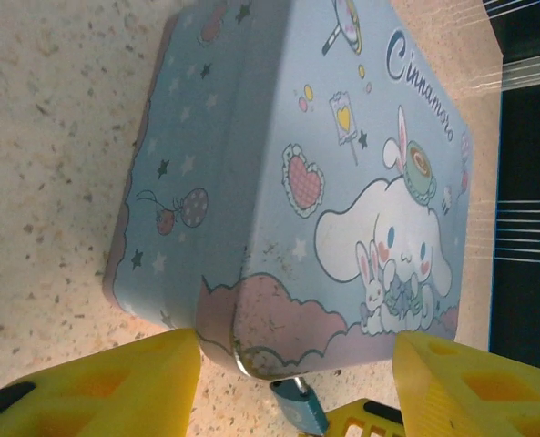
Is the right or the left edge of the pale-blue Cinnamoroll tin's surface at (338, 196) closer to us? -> The left edge.
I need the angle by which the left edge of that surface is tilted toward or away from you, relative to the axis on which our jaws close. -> Toward me by 49°.
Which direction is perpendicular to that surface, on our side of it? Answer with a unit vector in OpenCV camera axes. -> [0.70, 0.02, -0.71]
